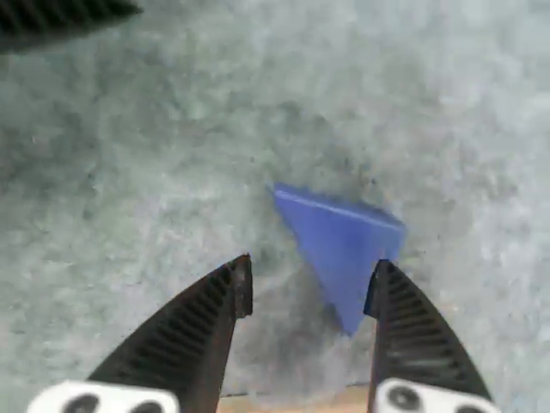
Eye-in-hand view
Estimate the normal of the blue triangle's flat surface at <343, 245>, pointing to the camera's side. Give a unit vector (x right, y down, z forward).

x=0.07, y=0.38, z=-0.92

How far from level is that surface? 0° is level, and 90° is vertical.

2 degrees

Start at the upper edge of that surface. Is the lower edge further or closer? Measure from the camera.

further

